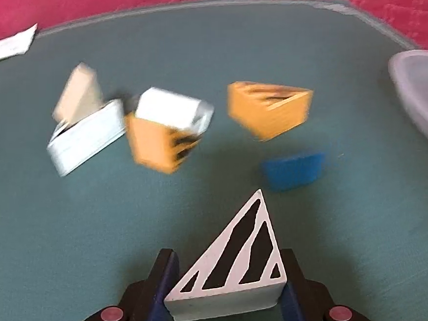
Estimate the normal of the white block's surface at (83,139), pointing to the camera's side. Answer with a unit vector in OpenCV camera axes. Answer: [0.74, 0.43, -0.51]
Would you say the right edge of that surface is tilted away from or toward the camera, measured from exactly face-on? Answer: Away.
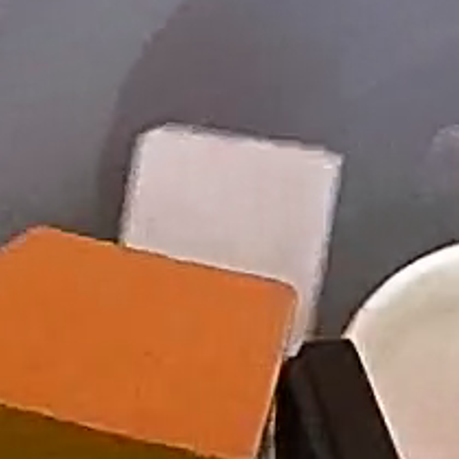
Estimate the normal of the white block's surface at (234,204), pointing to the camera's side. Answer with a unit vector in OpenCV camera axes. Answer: [0.11, -0.02, -0.99]
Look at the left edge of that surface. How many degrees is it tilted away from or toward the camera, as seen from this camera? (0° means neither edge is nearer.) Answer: Toward by 7 deg.
